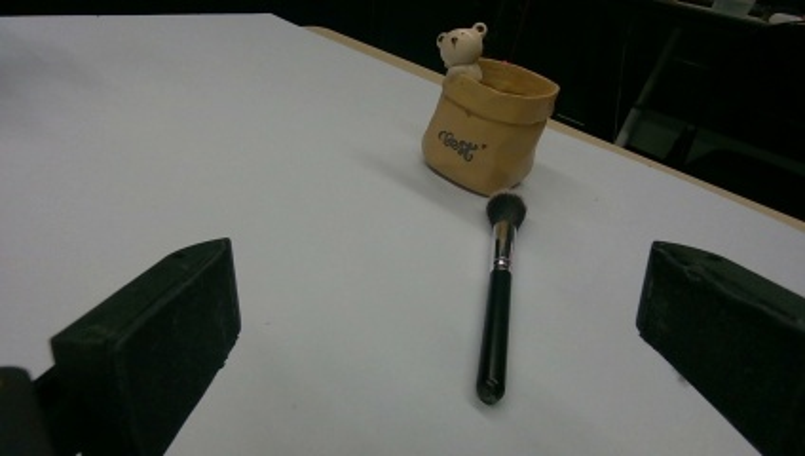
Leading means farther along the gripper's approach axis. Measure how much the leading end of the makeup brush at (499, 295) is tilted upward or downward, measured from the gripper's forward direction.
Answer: 17 deg up
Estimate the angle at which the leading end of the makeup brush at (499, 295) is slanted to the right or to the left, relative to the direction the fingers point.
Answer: 15 deg right
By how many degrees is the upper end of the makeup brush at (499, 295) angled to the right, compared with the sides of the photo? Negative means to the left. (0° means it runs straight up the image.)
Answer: 5
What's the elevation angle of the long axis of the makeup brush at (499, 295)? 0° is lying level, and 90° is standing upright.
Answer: 0 deg
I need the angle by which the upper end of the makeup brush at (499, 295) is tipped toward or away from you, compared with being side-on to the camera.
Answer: 50 deg away
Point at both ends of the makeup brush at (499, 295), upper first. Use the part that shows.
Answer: (507, 192) and (490, 404)
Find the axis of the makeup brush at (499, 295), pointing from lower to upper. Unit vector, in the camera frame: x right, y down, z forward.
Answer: (0.24, -0.56, 0.79)
